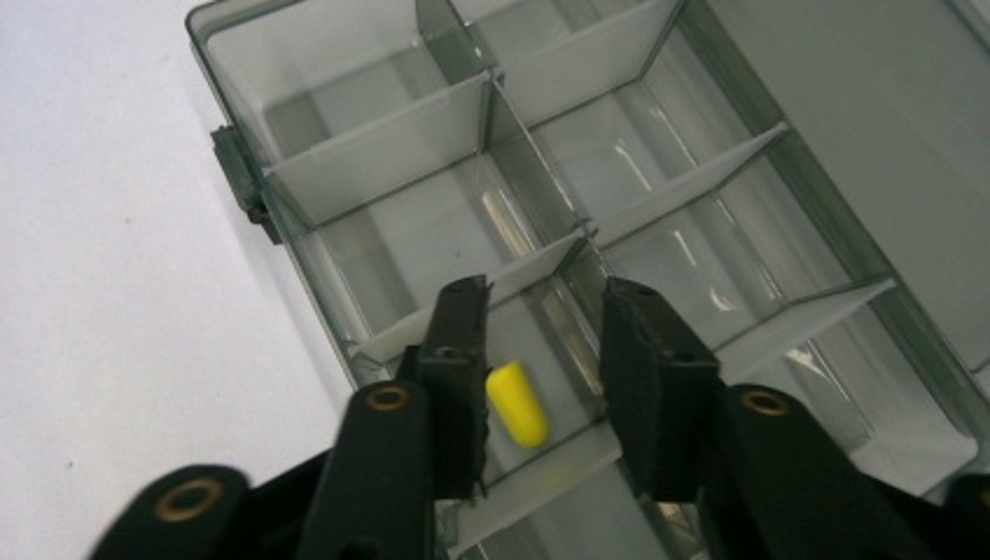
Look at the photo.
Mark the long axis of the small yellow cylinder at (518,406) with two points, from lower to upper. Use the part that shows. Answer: (537,445) and (499,368)
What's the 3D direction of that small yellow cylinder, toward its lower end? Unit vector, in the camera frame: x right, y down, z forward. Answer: x=0.43, y=0.89, z=0.13
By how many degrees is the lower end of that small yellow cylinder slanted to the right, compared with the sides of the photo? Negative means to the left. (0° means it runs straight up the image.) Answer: 27
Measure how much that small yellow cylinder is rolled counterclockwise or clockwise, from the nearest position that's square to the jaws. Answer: counterclockwise by 26 deg
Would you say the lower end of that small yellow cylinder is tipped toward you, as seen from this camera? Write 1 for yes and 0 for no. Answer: 0
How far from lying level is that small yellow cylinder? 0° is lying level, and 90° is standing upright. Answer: 17 deg
